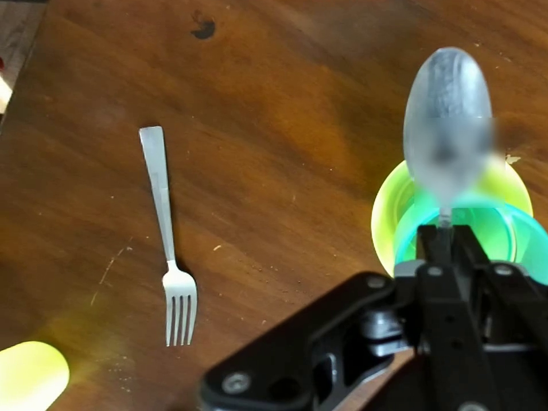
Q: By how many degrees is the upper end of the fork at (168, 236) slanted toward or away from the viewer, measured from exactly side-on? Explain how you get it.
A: Ends: upper (148, 126); lower (188, 345)
Axis, lower to upper (right, down, forward): [-0.13, -0.98, -0.13]
Result: toward by 10°
